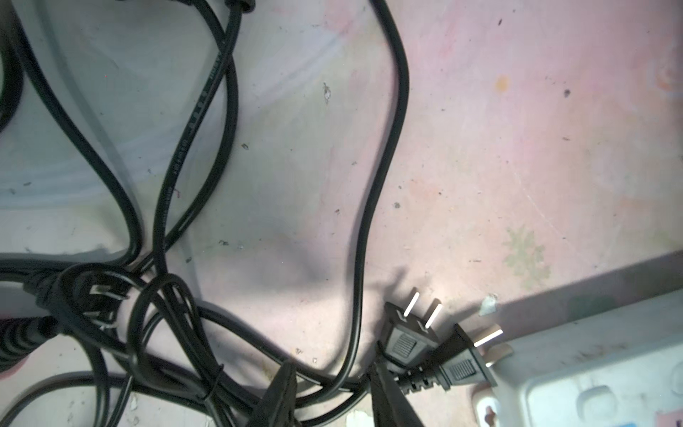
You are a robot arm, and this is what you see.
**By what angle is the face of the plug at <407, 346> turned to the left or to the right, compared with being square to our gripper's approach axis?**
Right by 1 degree.

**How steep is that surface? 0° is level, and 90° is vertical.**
7 degrees.

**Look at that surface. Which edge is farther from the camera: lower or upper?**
Lower.

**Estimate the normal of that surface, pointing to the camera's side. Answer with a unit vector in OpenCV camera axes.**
x=0.06, y=0.22, z=-0.97

